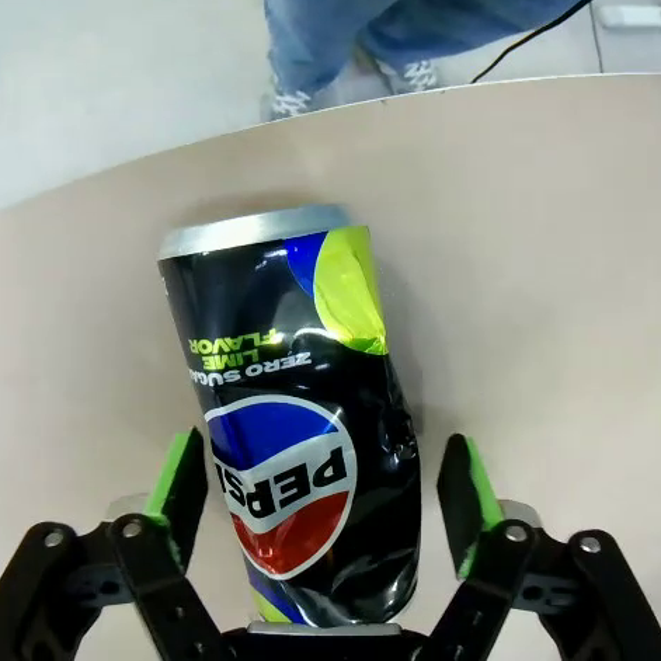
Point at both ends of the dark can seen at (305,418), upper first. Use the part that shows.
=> (255,207) and (355,628)
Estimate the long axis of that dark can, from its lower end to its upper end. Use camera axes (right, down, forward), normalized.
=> x=-0.20, y=-0.94, z=-0.26
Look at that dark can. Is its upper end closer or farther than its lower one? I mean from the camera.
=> closer
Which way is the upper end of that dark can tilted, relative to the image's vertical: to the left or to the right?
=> to the left
